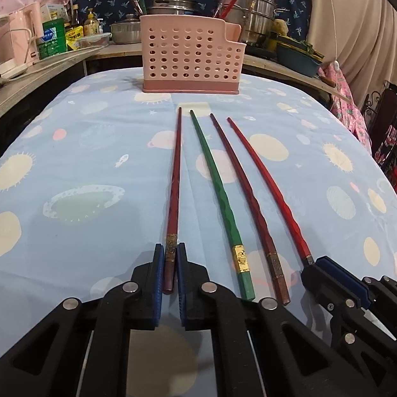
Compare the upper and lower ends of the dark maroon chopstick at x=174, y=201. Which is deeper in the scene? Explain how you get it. Ends: lower x=167, y=294; upper x=180, y=107
Axis, upper to lower (right, down, forward): x=0.02, y=0.77, z=-0.63
Result: The upper end.
